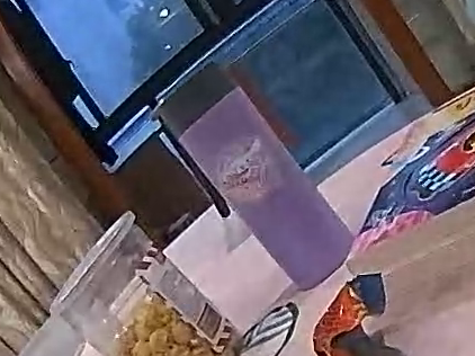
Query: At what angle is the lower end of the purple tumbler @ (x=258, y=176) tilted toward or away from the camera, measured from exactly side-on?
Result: away by 5°
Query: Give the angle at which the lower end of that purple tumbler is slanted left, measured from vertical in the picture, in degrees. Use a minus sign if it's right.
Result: -37
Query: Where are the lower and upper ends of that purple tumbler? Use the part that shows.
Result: (x=333, y=272) and (x=186, y=79)
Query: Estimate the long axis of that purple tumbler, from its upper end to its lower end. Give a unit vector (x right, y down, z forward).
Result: [0.64, 0.77, 0.07]
